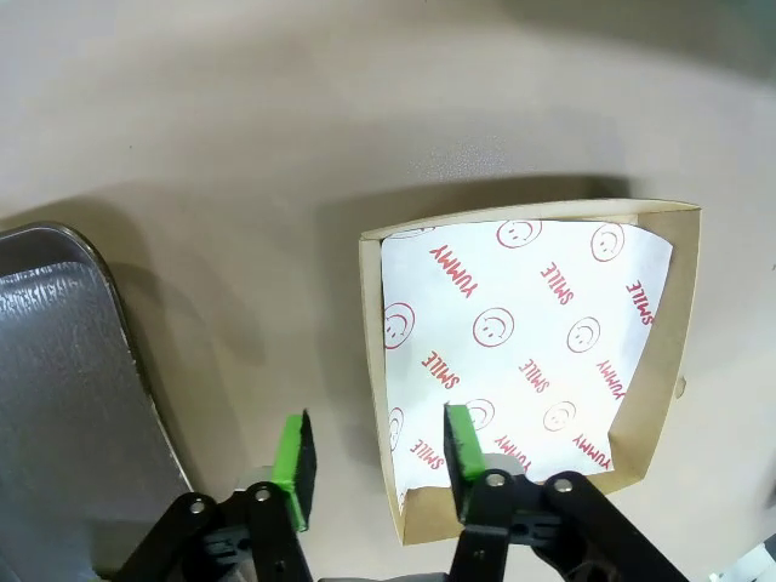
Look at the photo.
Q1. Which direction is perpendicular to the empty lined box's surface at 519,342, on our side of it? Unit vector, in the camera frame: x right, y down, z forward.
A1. (0.10, 0.36, -0.93)

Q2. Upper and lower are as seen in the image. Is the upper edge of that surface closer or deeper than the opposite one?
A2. Closer

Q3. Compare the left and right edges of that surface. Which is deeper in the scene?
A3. Right

